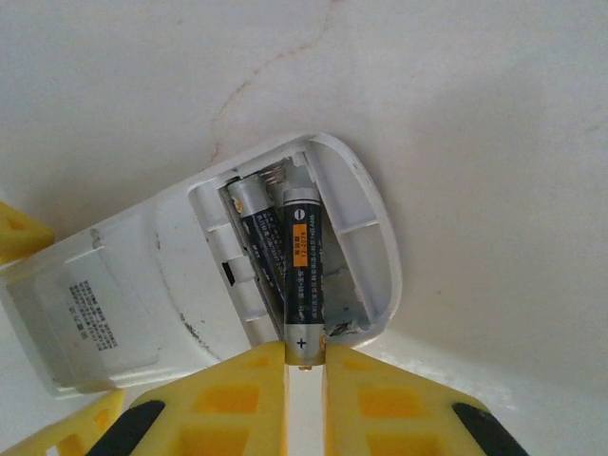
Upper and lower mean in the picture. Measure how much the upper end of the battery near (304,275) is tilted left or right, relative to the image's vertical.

left by 2°

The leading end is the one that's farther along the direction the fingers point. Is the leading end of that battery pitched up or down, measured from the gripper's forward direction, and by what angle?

up by 57°

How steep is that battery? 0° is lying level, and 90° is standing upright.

18°

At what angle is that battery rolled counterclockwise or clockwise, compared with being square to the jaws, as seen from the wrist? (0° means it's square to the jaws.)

counterclockwise by 2°

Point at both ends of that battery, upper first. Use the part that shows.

(302,188) and (307,366)

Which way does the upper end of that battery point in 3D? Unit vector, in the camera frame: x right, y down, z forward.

x=-0.03, y=-0.99, z=0.11

